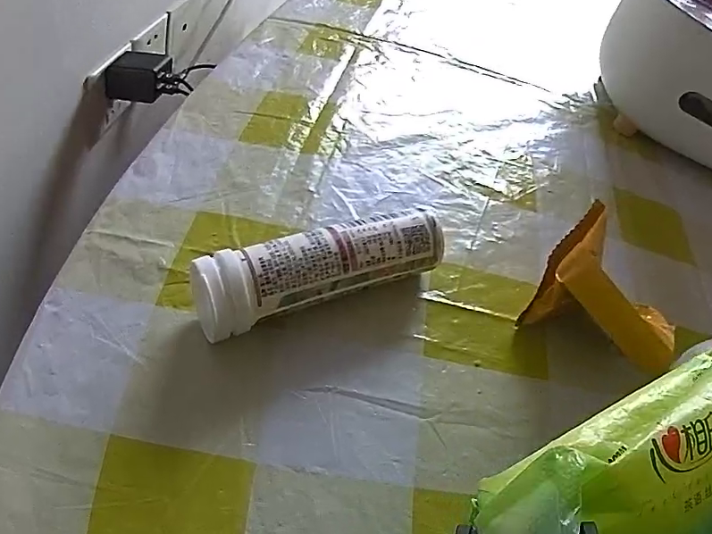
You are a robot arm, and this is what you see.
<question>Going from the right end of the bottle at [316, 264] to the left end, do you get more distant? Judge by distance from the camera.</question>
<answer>no</answer>
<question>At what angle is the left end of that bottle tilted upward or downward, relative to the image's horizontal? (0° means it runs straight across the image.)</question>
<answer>down by 17°</answer>
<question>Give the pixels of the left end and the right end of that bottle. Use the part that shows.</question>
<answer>[194, 305] and [442, 230]</answer>
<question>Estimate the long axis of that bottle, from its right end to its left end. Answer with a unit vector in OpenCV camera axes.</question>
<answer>[-0.87, 0.24, -0.43]</answer>
